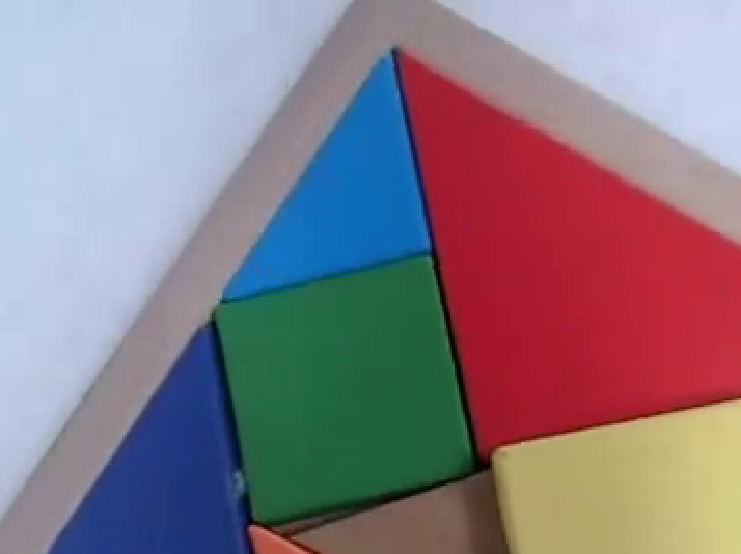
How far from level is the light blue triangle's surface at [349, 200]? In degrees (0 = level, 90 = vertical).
0 deg
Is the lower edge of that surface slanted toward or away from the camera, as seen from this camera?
toward
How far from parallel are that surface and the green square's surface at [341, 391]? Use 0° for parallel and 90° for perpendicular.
1 deg
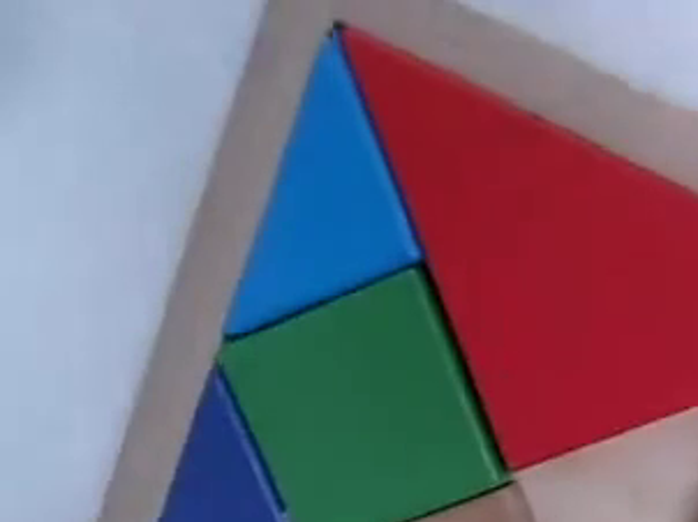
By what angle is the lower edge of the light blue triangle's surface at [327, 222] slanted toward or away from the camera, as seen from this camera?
1 deg away
